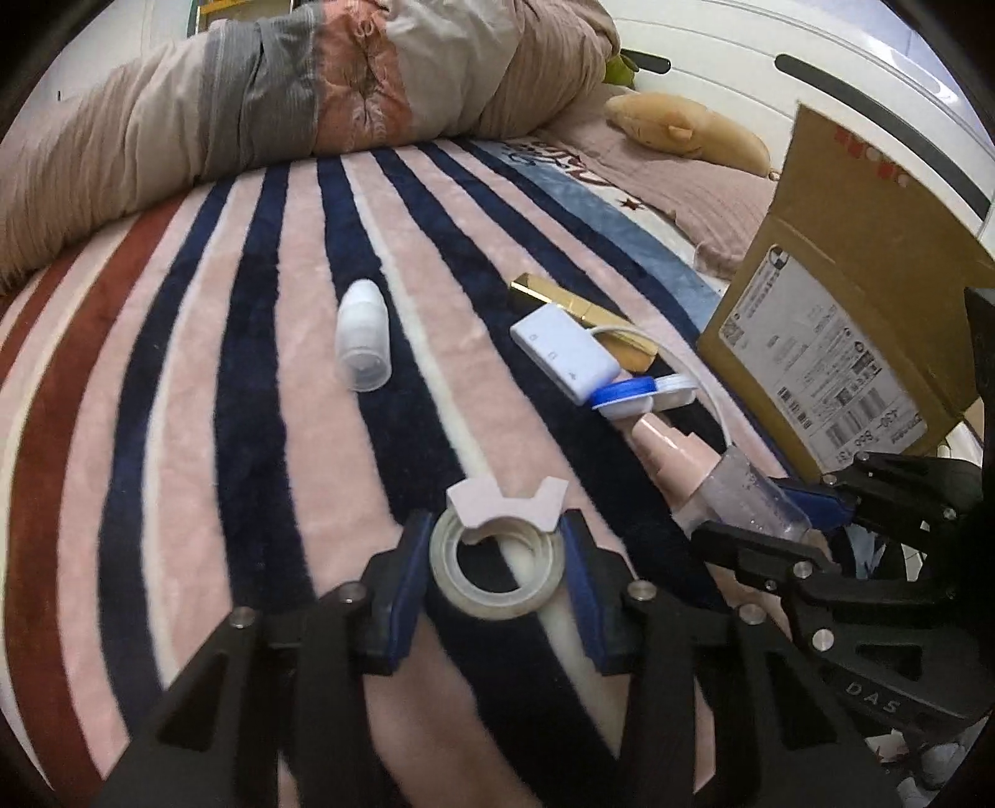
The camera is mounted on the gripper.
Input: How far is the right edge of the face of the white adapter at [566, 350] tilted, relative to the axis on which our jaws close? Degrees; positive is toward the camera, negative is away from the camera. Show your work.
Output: Normal (right, down, forward): (-0.11, -0.39, -0.92)
Line between the fingertips: (1.00, 0.01, 0.02)
Result: 7
